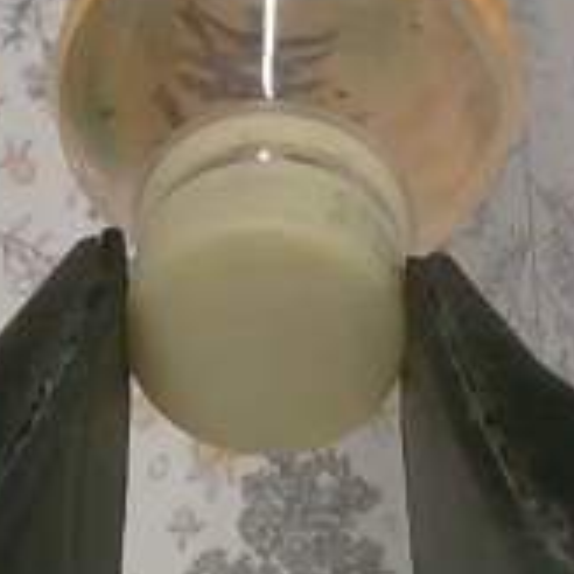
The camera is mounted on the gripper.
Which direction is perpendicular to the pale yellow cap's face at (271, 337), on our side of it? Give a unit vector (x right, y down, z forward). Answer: x=0.02, y=0.47, z=-0.88
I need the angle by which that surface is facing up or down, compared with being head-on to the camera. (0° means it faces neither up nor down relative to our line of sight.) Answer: down by 30°
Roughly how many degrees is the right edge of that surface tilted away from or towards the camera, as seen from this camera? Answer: 0°
